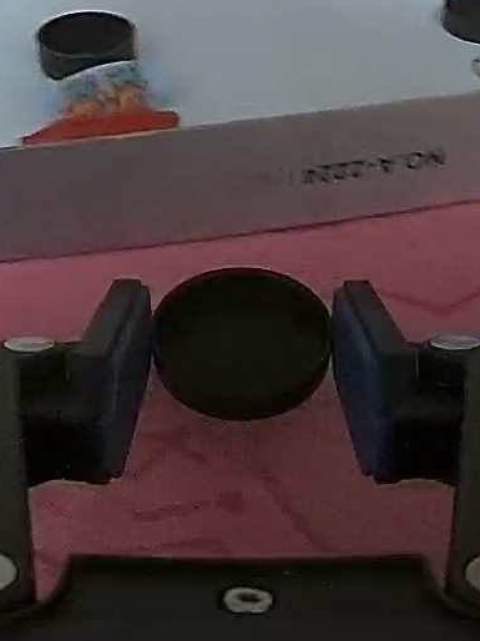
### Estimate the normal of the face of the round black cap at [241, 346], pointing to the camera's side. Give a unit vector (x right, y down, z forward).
[-0.03, -0.28, -0.96]

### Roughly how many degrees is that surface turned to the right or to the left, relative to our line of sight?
2° left

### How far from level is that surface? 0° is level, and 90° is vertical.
31°

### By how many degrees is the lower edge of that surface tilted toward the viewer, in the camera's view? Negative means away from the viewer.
14

